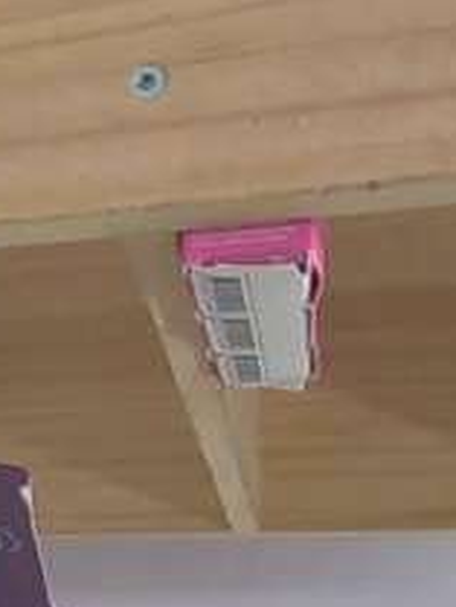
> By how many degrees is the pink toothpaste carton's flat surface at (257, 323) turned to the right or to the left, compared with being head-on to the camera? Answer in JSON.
{"direction": "left", "degrees": 2}
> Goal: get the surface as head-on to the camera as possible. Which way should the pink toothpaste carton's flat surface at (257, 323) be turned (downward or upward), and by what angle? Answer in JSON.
{"turn": "up", "degrees": 72}
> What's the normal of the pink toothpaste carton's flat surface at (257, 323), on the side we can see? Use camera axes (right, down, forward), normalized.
(-0.01, 0.94, -0.33)
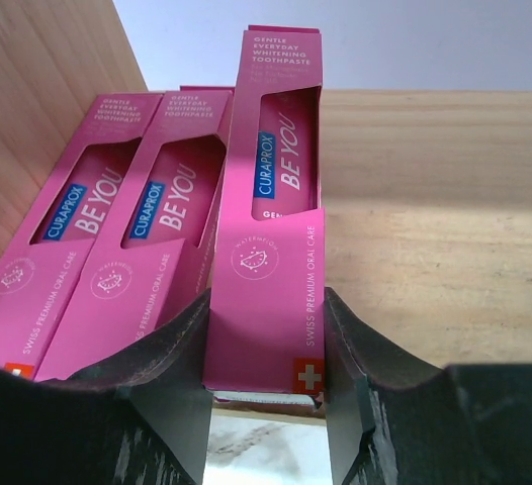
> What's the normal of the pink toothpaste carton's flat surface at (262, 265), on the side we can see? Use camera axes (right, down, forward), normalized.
(-0.03, -0.46, -0.89)
